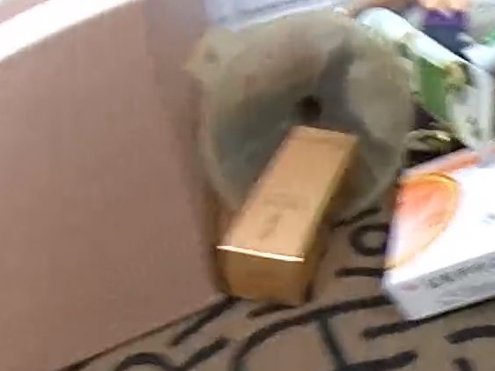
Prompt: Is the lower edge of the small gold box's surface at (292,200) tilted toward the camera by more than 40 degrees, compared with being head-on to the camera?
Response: yes

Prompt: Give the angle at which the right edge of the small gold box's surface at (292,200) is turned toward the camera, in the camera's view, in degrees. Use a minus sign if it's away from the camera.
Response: 0

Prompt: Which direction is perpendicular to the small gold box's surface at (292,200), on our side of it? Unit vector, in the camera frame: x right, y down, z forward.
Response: x=-0.05, y=-0.79, z=-0.61

